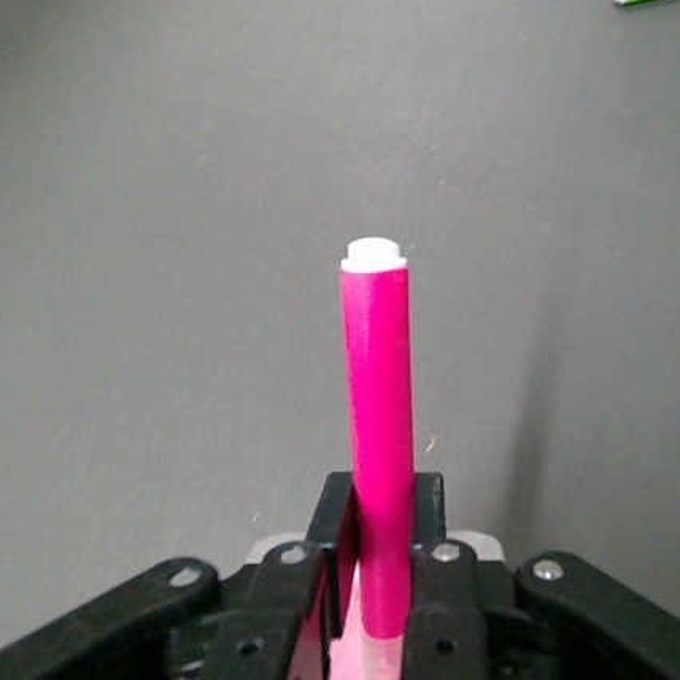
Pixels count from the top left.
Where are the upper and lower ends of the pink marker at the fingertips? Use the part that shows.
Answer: (376, 238) and (387, 639)
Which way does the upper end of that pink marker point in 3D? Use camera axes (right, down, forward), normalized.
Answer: (-0.04, -0.96, -0.26)
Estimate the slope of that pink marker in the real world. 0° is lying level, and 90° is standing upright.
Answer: 36 degrees
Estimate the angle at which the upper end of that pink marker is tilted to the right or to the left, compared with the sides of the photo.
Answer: left by 2 degrees
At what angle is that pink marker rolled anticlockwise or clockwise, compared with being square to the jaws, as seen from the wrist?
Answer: 0 degrees
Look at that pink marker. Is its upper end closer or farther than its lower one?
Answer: closer
